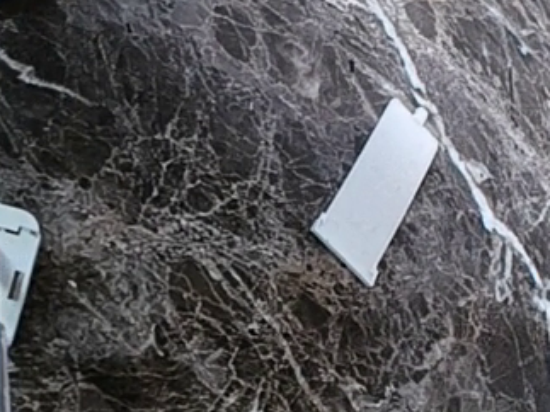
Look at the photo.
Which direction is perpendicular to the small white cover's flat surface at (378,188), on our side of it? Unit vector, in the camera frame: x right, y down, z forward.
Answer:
x=0.41, y=-0.21, z=-0.89
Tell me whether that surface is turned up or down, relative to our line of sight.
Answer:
Up
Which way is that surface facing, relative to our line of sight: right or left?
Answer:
Right
